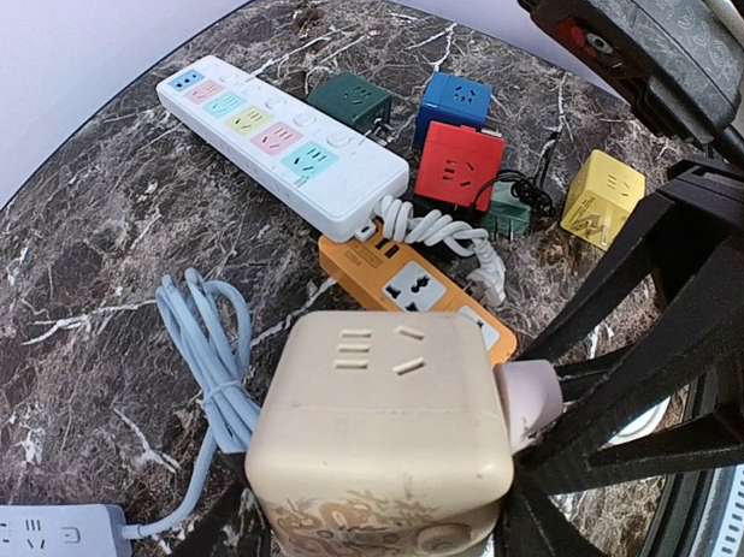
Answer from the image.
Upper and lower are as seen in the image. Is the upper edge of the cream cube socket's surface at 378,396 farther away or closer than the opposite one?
farther away
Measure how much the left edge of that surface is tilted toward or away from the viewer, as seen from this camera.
1 deg away
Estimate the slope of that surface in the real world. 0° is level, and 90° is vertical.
34 deg
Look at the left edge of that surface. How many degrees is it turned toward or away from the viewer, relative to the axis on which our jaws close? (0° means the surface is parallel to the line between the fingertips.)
0 deg
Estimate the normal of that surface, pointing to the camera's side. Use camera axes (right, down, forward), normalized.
(-0.02, -0.86, -0.51)
